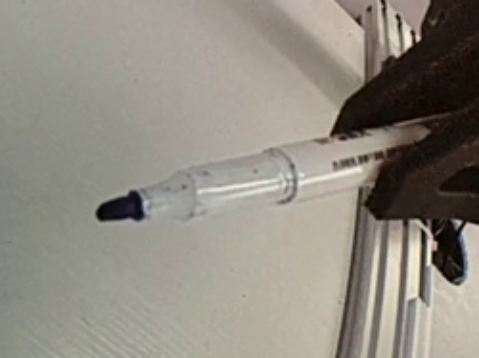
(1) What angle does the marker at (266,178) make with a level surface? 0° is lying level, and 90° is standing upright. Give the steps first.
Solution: Ends: right (436,136); left (97,218)
Axis, left to right (right, down, forward): [0.79, -0.18, 0.59]
Up: [0.67, -0.45, -0.59]
Result: 15°.
